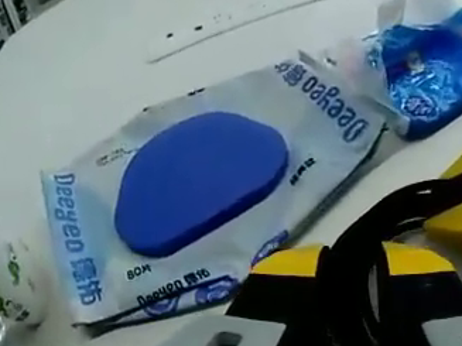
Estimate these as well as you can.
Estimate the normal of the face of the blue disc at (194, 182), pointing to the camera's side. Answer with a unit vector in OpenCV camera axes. x=-0.24, y=-0.51, z=-0.82
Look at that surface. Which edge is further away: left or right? Left.
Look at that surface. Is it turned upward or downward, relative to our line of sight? Up.
